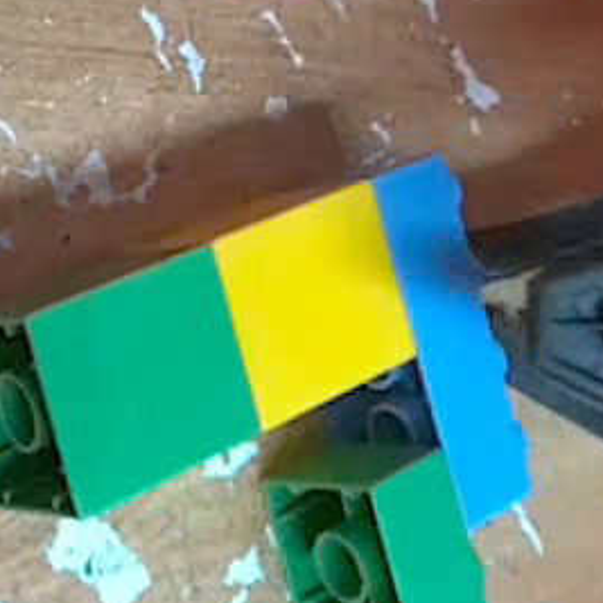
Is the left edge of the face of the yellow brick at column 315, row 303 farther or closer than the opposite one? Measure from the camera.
Closer

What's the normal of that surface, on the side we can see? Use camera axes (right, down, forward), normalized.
(0.62, -0.02, -0.79)

